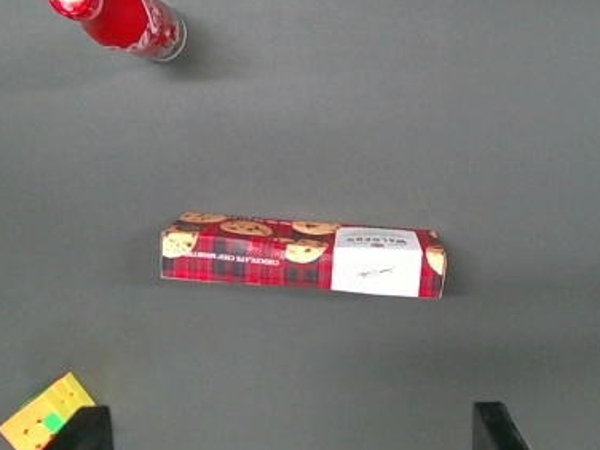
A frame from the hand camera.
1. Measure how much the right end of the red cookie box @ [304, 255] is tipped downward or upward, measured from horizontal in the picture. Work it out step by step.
Ends: right [445, 266]; left [161, 243]
Result: 5° down
